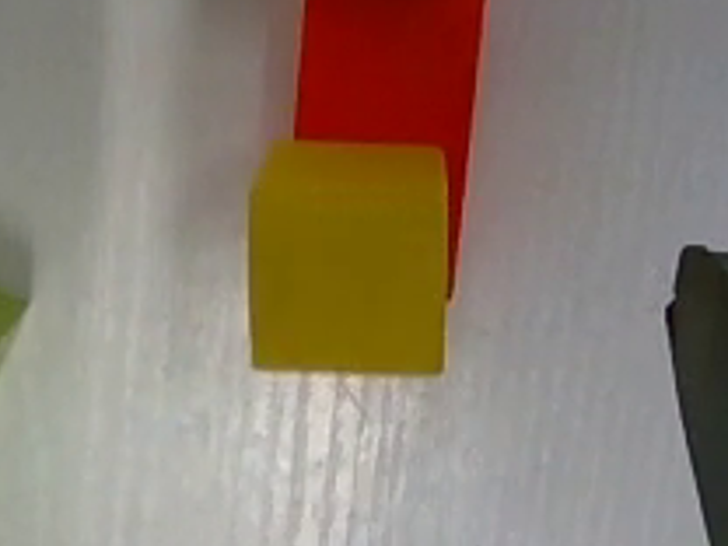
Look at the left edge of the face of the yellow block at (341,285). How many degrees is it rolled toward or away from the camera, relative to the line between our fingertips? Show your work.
Normal (right, down, forward): (-0.02, 0.28, -0.96)
Line between the fingertips: (1.00, 0.01, 0.01)
Result: away from the camera by 1°
